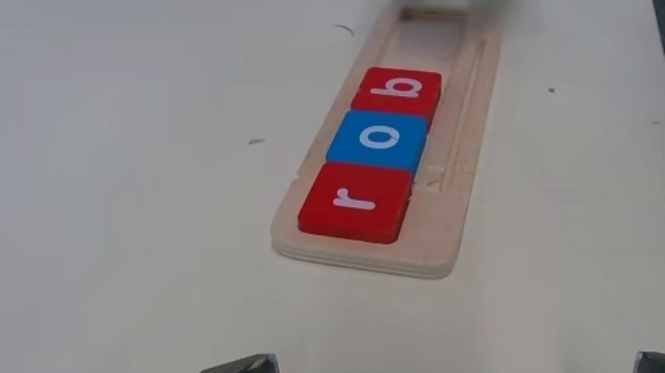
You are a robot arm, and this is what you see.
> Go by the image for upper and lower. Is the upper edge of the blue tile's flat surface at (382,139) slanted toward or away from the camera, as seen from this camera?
Away from the camera
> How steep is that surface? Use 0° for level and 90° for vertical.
1°
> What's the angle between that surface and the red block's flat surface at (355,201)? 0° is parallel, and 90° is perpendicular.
2°
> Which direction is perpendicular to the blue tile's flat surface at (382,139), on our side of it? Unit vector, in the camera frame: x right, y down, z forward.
(-0.11, -0.74, -0.66)
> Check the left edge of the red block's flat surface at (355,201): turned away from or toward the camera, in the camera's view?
Away from the camera
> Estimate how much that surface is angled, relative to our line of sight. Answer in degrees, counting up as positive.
45
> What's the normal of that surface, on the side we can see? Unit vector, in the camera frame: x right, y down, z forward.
(-0.13, -0.72, -0.68)
